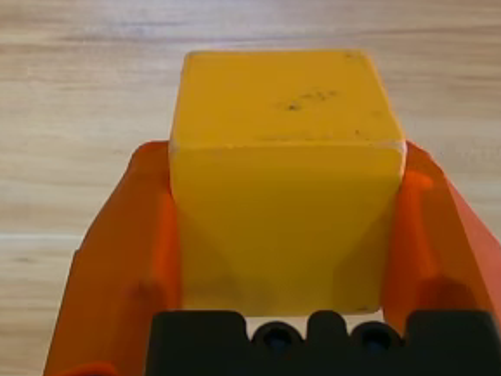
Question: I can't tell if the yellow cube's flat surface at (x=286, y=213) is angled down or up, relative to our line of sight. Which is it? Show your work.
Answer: Normal (right, down, forward): [0.02, 0.58, -0.81]
Result: Down

